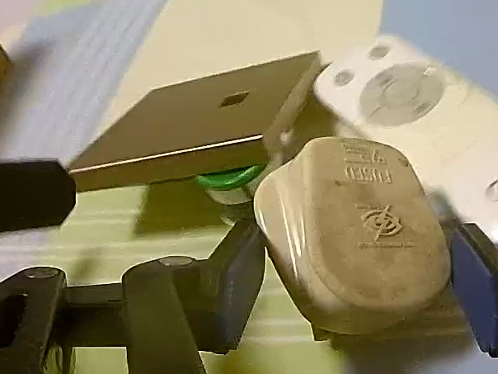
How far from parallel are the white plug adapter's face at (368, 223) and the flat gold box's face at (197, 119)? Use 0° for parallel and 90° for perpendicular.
34°
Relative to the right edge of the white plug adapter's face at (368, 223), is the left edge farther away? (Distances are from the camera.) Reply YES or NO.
NO
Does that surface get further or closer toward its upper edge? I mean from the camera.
further
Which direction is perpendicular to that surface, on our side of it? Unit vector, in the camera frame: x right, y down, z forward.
x=0.07, y=-0.60, z=-0.80
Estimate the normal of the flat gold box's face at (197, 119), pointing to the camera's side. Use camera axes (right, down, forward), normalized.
x=-0.34, y=-0.83, z=-0.45
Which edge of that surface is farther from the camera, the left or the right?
the left edge
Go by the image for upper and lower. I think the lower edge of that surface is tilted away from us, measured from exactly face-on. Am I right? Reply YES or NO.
NO
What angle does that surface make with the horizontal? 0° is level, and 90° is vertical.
20°
